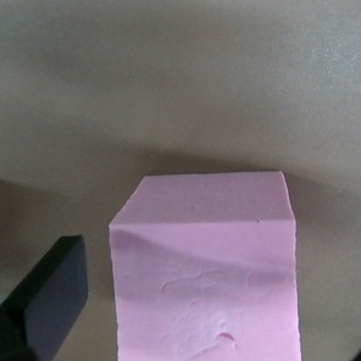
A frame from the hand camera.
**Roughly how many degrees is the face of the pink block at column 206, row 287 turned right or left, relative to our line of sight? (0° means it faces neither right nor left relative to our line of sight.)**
left by 3°

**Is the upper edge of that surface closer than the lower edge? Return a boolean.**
true

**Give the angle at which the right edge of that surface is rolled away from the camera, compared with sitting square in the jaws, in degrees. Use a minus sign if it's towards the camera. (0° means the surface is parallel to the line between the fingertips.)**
3

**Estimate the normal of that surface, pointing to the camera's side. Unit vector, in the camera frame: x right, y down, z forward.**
[-0.10, 0.26, -0.96]

